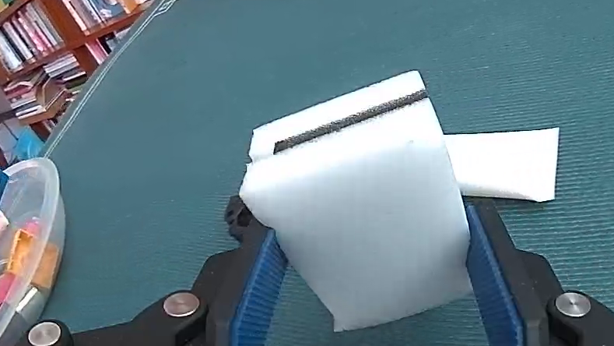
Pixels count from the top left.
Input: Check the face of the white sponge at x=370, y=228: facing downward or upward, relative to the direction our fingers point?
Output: downward
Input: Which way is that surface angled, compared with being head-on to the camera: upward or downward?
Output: downward
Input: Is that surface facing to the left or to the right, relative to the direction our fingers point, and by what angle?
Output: to the right by 3°
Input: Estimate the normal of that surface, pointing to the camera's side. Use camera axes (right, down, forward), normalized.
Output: [-0.07, 0.57, -0.82]
